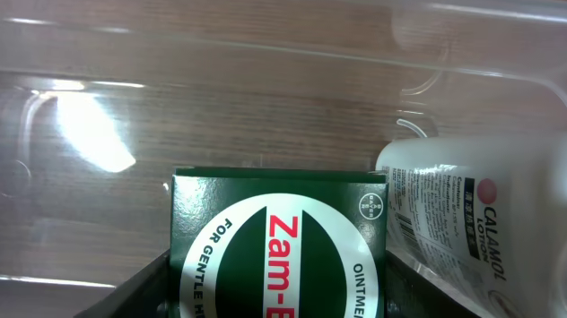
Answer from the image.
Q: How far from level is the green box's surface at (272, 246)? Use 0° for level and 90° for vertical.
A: 5°
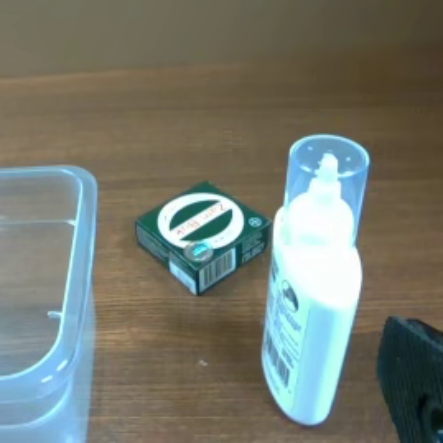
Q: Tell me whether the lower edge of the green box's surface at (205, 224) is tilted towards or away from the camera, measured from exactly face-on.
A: towards
